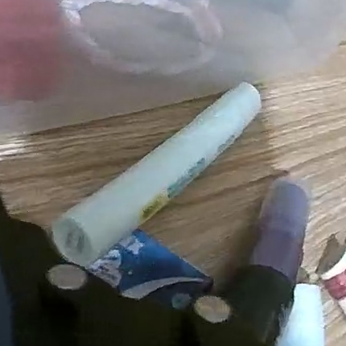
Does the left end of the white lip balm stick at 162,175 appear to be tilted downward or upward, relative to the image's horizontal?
downward
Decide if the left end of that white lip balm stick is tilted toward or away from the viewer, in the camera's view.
toward the viewer
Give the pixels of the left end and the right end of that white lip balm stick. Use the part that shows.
58,250 and 258,91
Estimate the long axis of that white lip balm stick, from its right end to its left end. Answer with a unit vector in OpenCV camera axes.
x=-0.54, y=0.41, z=-0.73
